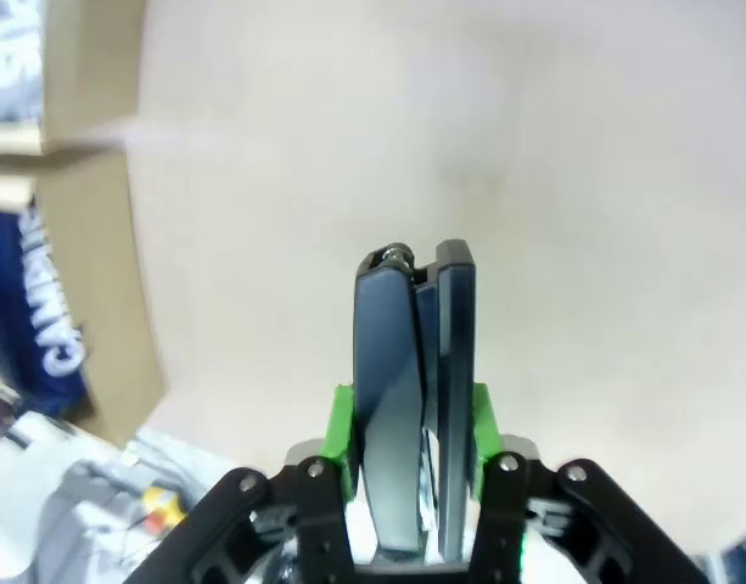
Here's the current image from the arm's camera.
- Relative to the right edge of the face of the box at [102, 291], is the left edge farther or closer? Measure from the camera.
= closer
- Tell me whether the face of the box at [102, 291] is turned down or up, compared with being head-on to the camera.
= down
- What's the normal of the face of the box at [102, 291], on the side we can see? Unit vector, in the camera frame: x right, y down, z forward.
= x=0.97, y=0.20, z=-0.15
